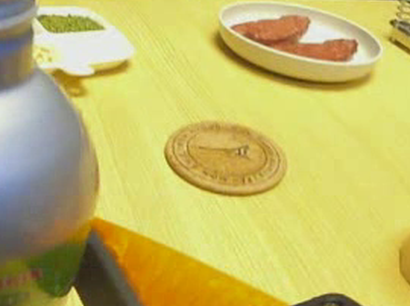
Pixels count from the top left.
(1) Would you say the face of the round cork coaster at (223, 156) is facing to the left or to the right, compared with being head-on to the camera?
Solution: right
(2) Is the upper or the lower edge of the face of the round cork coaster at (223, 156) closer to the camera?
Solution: lower
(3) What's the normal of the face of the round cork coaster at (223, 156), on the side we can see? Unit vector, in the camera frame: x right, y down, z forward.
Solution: x=0.19, y=-0.77, z=-0.61
